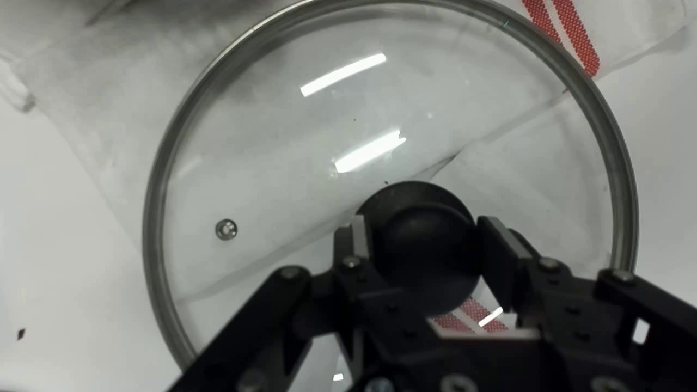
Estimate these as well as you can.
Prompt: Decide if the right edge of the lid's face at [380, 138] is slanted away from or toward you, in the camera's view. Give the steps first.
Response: Normal (right, down, forward): [0.10, 0.06, -0.99]
Result: away

